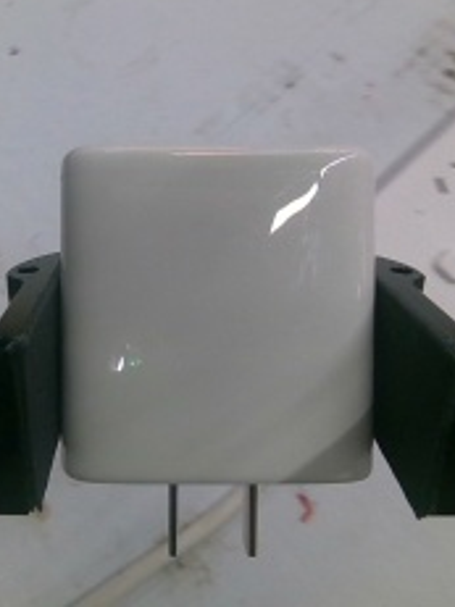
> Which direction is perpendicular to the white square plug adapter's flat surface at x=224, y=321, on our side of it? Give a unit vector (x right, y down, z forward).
[0.10, 0.03, -1.00]
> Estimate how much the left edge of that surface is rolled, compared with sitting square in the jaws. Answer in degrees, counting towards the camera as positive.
-1
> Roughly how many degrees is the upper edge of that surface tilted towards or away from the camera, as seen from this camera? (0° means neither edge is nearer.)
Towards the camera by 3 deg.
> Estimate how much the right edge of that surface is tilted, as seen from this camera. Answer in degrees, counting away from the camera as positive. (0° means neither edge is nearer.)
5
